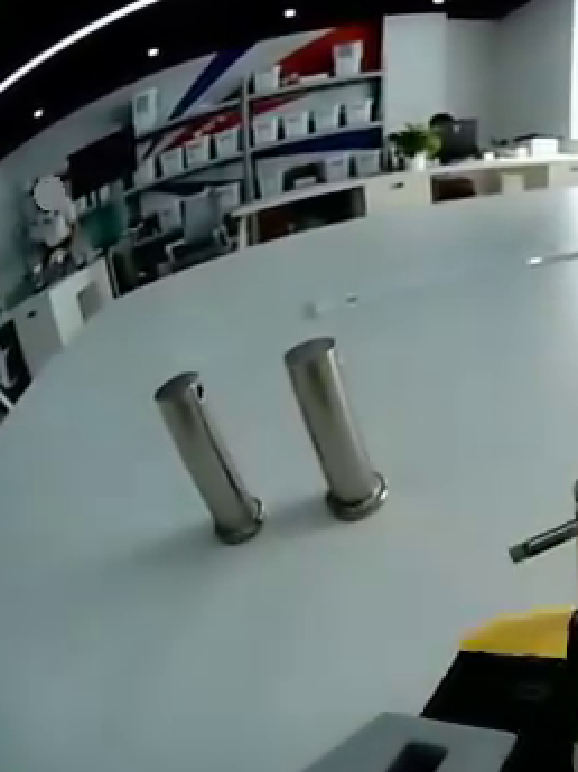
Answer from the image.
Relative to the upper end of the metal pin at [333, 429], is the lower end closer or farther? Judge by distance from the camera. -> Farther.
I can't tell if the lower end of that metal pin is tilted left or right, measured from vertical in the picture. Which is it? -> Right.
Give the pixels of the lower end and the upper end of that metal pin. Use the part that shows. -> [365, 515] and [307, 341]
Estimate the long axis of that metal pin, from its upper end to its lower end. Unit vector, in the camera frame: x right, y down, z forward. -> [0.31, 0.88, 0.36]
